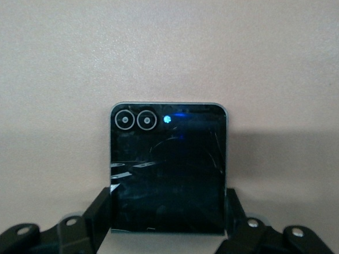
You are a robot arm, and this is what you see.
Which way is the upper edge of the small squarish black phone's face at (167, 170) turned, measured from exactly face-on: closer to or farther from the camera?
Closer.
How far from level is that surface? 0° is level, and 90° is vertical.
2 deg.
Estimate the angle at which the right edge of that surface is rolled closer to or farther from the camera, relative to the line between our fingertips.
0 deg.
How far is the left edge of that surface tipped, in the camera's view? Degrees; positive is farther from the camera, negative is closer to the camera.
4
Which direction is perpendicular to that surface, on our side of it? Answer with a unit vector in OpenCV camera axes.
[-0.06, 0.09, -0.99]
